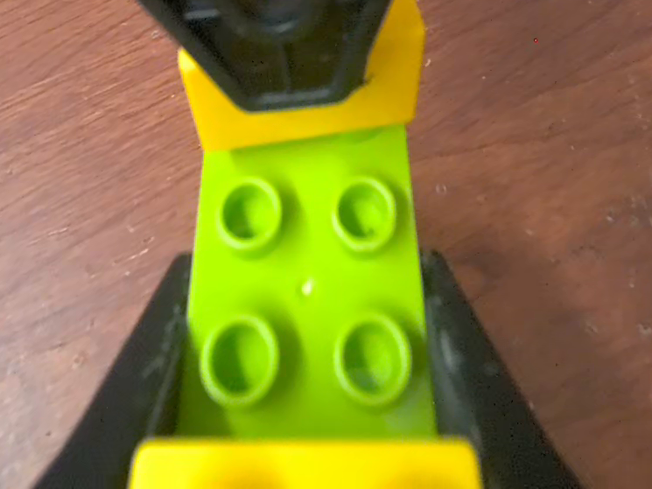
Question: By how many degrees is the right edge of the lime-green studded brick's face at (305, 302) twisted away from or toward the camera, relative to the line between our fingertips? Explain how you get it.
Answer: Normal (right, down, forward): x=0.01, y=-0.15, z=-0.99
Line between the fingertips: x=1.00, y=0.01, z=0.02
Result: 0°

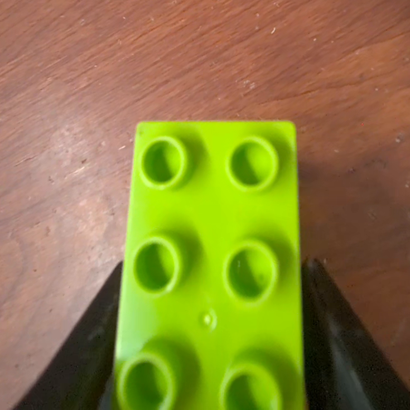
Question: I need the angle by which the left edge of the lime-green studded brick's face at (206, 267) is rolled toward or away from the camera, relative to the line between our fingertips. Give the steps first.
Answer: Normal (right, down, forward): x=-0.07, y=-0.04, z=-1.00
Line between the fingertips: x=1.00, y=0.02, z=-0.04
Result: away by 1°

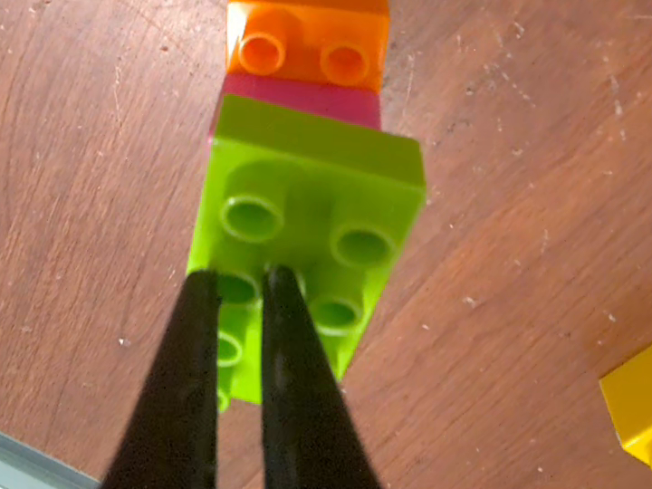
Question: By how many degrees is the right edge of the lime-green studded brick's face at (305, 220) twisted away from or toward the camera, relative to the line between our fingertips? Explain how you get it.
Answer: Normal (right, down, forward): x=-0.04, y=0.61, z=-0.79
Line between the fingertips: x=0.99, y=-0.02, z=0.12
Result: toward by 8°

